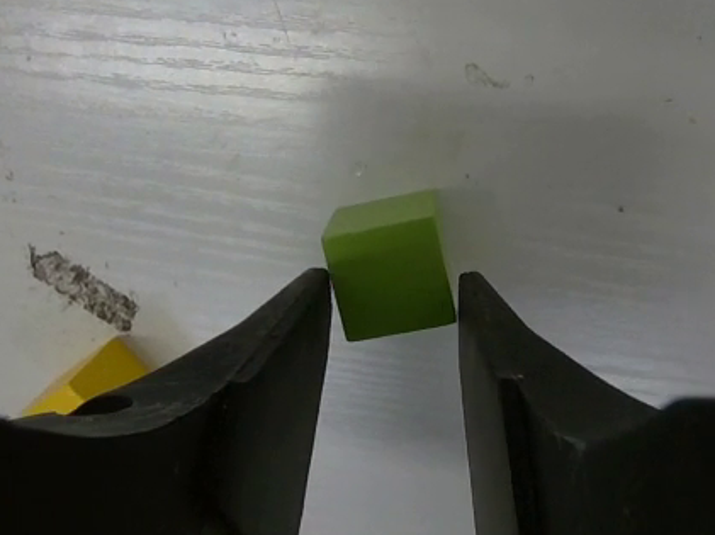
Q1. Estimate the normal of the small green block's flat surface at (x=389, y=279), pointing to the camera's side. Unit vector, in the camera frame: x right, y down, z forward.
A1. (-0.16, 0.31, -0.94)

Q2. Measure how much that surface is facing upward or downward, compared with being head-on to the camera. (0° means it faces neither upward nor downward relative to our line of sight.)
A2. down by 19 degrees

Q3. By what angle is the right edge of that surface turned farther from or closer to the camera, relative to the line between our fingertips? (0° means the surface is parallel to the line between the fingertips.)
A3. closer by 4 degrees

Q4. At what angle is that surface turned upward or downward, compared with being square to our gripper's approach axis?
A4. up by 37 degrees

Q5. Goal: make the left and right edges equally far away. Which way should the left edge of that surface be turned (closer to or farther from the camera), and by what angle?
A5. turn it closer to the camera by 7 degrees

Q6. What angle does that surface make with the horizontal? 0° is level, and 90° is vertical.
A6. 4 degrees

